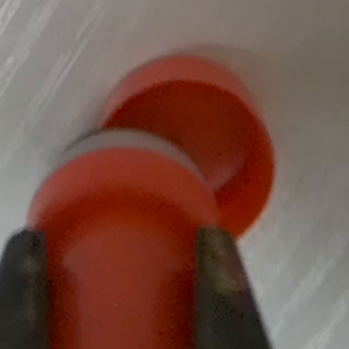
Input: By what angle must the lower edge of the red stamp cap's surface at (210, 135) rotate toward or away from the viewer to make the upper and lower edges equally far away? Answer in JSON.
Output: {"turn": "toward", "degrees": 26}
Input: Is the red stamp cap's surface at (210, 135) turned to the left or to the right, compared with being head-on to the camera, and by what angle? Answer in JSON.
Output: {"direction": "right", "degrees": 10}
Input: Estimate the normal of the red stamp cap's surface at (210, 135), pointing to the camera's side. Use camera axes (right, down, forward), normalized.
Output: [0.11, 0.47, -0.88]
